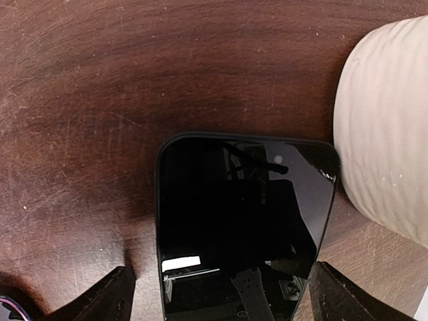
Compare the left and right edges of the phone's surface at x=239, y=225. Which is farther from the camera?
Right.
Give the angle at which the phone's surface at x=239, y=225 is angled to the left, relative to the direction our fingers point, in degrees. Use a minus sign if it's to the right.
-6
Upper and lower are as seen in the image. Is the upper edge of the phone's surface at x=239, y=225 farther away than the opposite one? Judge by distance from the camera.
No.
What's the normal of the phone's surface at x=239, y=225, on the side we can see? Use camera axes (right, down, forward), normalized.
(0.08, 0.22, -0.97)
